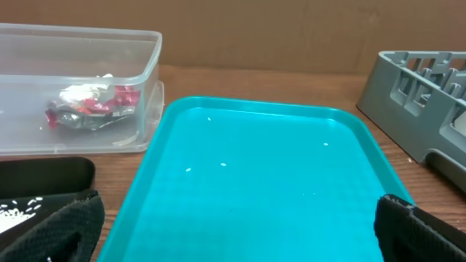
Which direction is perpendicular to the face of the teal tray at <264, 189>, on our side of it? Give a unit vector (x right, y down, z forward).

(0.08, -0.80, -0.59)

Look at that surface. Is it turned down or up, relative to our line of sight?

up

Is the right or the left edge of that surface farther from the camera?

the right edge

